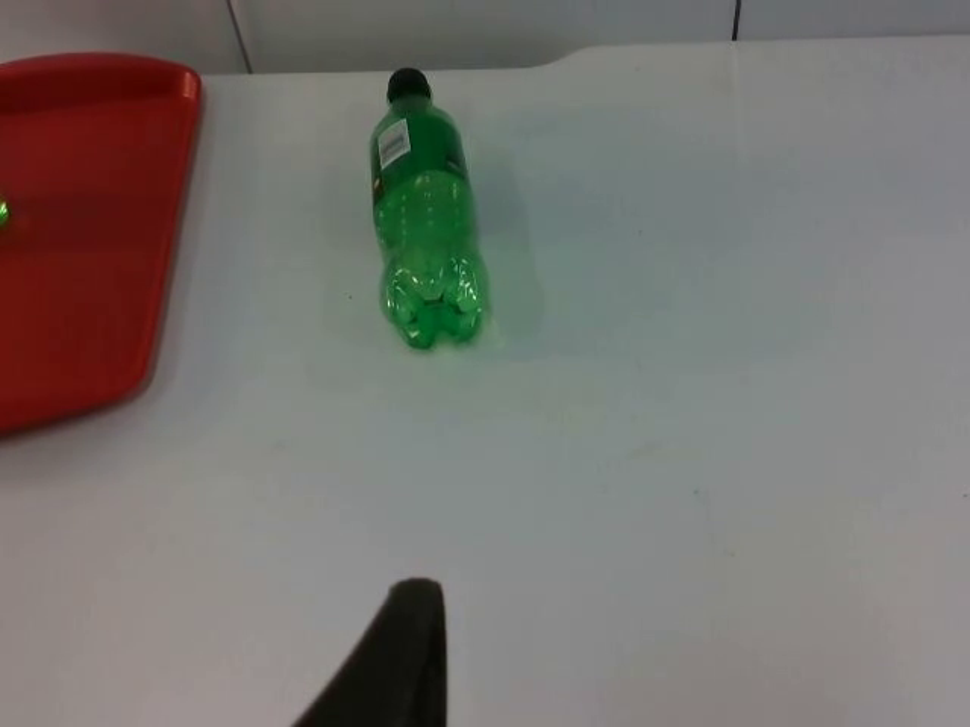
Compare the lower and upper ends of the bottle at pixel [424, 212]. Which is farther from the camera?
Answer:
upper
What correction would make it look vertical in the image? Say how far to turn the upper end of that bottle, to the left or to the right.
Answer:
turn it right by 6 degrees
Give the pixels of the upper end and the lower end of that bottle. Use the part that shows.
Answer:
[408, 68] and [438, 346]
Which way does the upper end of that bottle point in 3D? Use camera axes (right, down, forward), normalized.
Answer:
x=-0.11, y=-0.81, z=0.58
